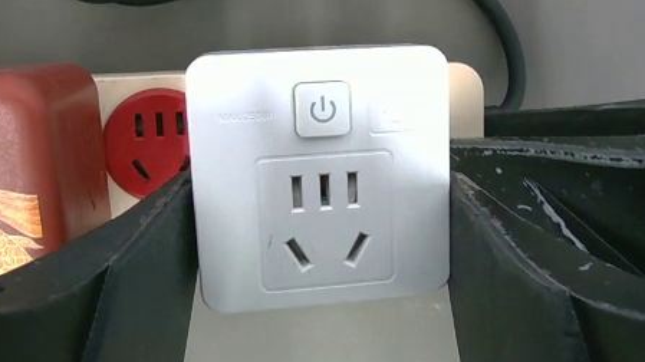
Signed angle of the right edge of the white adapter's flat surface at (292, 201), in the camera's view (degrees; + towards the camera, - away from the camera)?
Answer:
-3
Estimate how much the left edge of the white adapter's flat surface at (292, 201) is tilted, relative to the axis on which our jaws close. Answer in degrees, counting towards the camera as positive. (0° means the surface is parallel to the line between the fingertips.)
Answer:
6
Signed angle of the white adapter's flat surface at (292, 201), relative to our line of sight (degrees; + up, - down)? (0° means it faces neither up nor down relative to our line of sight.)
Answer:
-11
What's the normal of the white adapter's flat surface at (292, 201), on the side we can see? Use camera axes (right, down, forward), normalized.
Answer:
(0.10, 0.15, -0.98)
